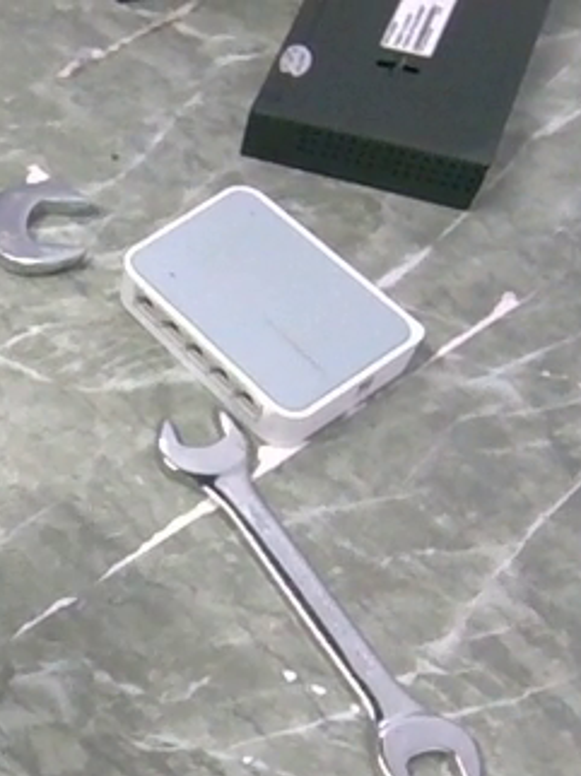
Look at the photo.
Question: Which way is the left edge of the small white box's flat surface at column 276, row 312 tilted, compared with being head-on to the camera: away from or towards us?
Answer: Towards us

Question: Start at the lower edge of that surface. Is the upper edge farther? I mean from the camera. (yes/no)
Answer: Yes

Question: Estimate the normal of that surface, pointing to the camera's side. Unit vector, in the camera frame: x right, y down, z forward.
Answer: (0.21, -0.55, -0.81)

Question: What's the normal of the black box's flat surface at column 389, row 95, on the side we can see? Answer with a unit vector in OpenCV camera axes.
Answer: (0.20, -0.56, -0.81)

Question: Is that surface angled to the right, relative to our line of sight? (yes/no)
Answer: Yes

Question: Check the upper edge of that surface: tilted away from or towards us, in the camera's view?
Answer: Away from us

